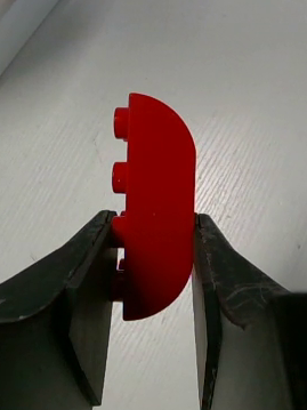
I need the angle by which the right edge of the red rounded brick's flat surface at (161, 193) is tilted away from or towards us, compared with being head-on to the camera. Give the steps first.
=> Normal (right, down, forward): x=0.03, y=0.09, z=-1.00
Result: 3 degrees away
